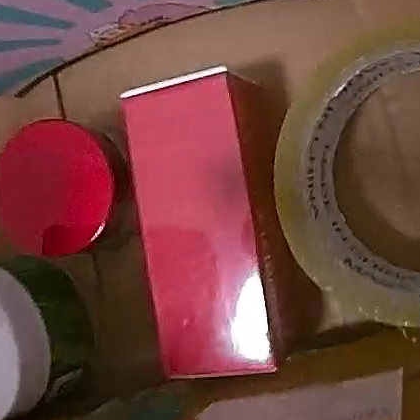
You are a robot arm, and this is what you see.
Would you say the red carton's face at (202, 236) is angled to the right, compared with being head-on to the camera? No
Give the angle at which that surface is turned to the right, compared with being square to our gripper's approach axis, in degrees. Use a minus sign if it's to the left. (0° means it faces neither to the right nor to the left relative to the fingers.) -25
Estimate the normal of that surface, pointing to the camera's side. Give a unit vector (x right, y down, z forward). [-0.32, 0.04, -0.95]
